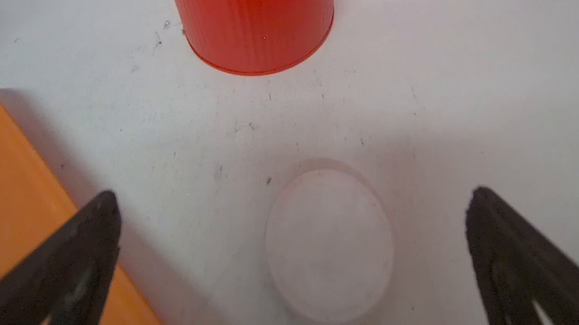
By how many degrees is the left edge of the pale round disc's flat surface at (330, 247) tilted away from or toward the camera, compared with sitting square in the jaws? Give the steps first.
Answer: Normal (right, down, forward): (-0.02, -0.40, -0.92)
Line between the fingertips: (1.00, 0.01, -0.02)
Result: 0°
